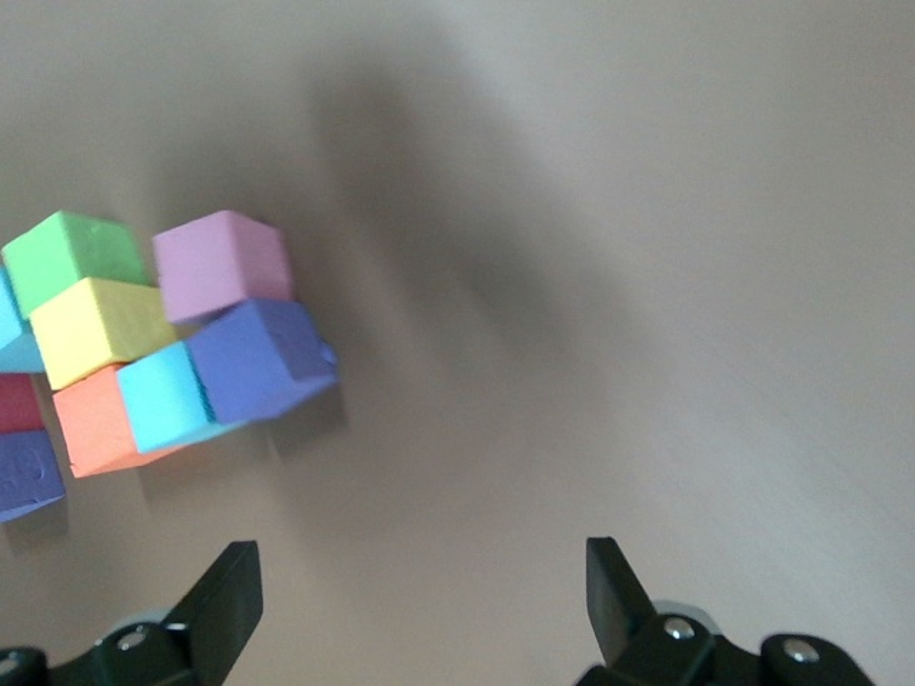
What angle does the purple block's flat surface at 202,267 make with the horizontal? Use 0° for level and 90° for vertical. 2 degrees.
